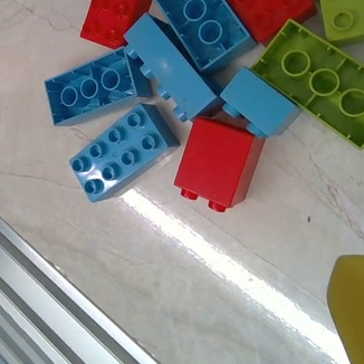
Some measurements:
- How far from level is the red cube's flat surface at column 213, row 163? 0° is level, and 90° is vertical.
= 1°.
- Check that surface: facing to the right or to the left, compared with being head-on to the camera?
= Left.
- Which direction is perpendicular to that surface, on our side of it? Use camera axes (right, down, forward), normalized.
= (-0.35, 0.10, -0.93)
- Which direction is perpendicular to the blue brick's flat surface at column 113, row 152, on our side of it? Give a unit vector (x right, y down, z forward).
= (-0.36, 0.07, -0.93)
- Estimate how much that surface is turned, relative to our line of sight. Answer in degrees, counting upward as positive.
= -1
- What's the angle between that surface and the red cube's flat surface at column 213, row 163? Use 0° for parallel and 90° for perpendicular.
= 1°.
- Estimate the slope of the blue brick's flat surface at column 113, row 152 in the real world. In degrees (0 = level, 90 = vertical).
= 1°.
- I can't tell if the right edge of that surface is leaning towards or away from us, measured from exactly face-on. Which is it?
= Towards.
